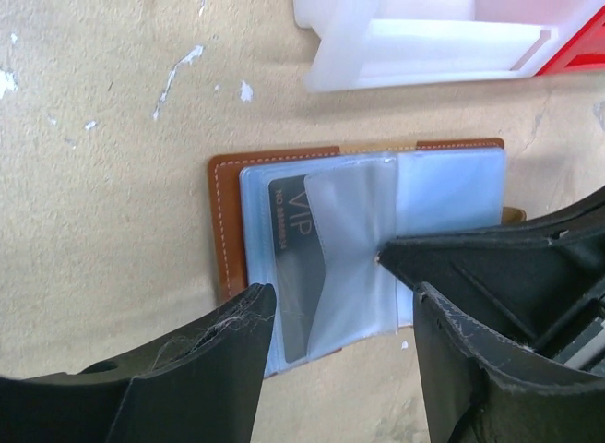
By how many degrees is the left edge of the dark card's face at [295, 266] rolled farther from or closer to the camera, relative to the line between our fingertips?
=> Closer by 34°
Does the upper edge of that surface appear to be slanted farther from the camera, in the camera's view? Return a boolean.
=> False
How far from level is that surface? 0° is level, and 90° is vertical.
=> 2°
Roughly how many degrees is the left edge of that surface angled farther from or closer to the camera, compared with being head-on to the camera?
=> Closer by 27°
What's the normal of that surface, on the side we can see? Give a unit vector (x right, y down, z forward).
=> x=0.44, y=0.21, z=-0.87
